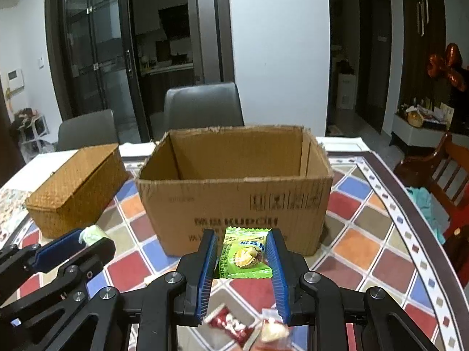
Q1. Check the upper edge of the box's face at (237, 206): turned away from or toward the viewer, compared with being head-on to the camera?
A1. toward the viewer

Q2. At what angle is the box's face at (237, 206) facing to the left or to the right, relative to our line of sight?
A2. 4° to the left

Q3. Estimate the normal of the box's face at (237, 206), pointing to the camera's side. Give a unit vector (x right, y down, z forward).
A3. x=-0.07, y=0.58, z=-0.81

